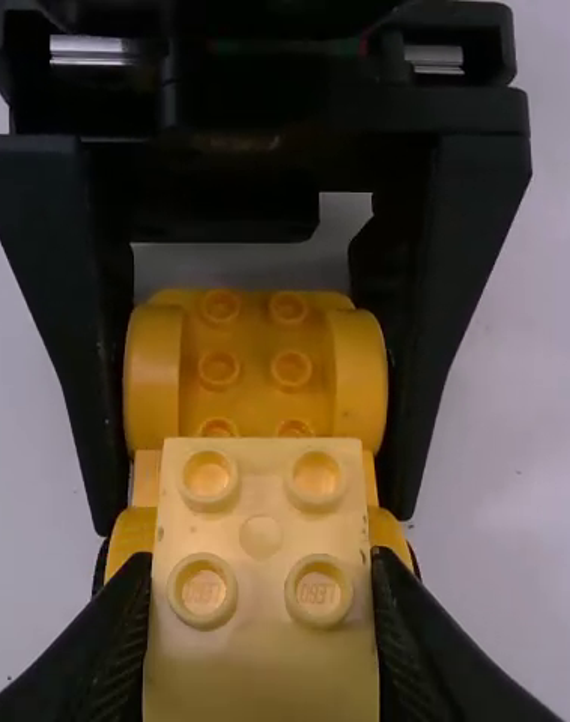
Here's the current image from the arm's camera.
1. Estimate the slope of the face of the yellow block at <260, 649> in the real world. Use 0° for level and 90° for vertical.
2 degrees.
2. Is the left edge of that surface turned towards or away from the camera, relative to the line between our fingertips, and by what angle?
0 degrees.
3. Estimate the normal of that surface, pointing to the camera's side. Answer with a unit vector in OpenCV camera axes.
x=0.02, y=-0.46, z=-0.89
